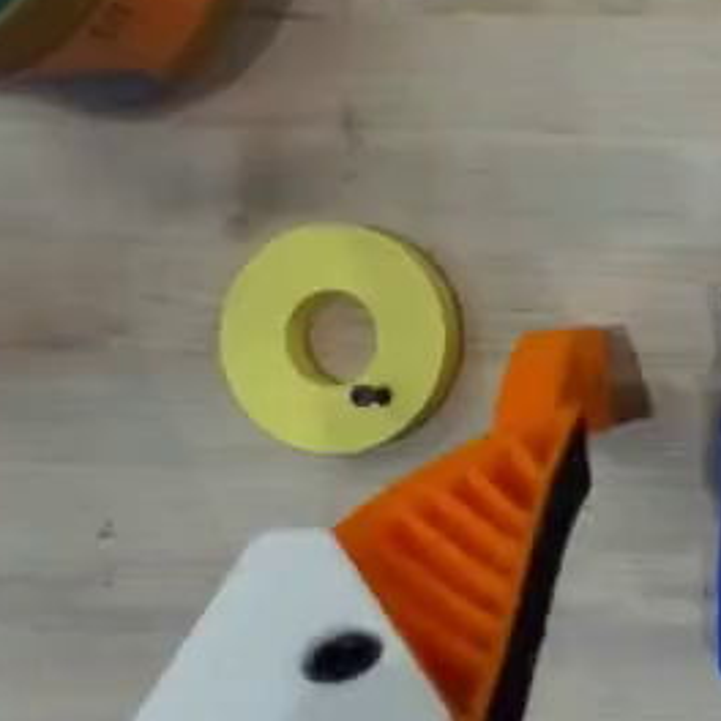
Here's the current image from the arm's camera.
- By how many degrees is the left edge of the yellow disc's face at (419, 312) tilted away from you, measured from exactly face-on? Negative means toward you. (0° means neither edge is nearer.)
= 24
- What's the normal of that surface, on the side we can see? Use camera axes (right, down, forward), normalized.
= x=-0.45, y=0.02, z=-0.89
